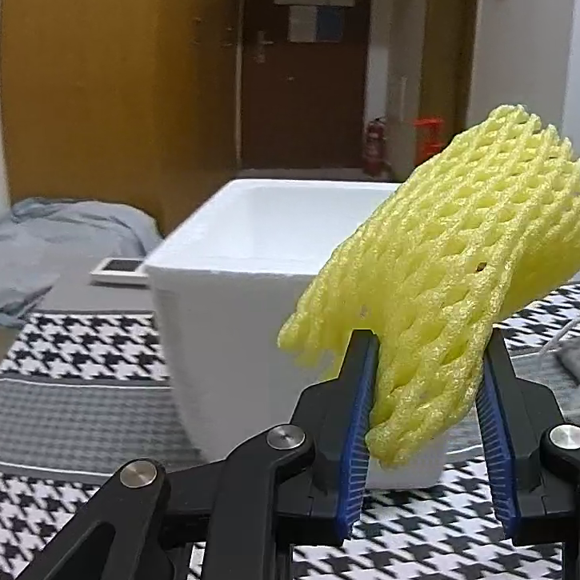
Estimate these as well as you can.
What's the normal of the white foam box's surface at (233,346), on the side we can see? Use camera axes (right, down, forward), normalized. (-0.08, 0.47, -0.88)
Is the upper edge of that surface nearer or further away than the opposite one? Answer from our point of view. Nearer
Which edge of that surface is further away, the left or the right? Left
